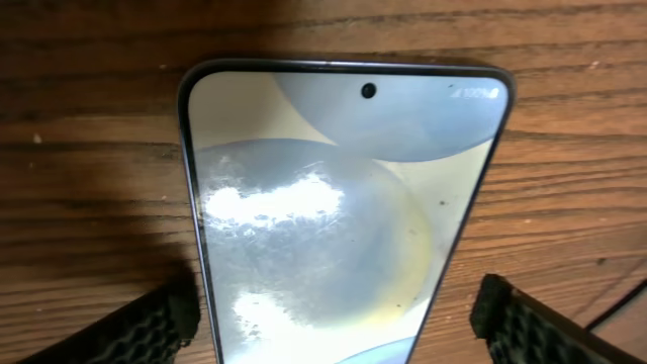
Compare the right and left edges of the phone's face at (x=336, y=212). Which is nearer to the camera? The left edge.
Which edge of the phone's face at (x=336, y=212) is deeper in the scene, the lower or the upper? The lower edge.
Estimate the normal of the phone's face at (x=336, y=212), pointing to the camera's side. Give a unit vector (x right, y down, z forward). x=0.23, y=0.53, z=-0.82
